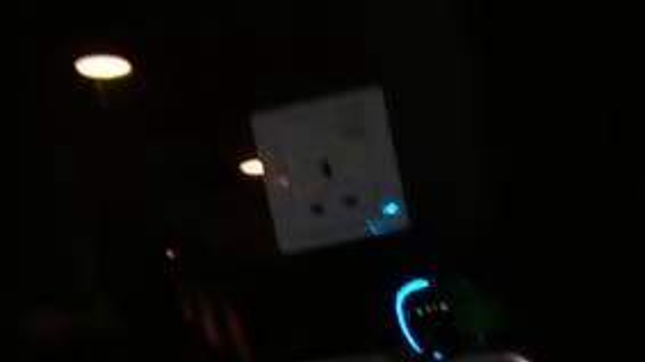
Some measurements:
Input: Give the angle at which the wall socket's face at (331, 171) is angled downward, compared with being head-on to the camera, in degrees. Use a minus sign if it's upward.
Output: -7
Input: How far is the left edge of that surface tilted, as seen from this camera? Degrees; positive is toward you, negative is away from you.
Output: -14
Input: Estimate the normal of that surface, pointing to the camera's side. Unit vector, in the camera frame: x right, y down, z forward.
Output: (-0.26, -0.12, -0.96)
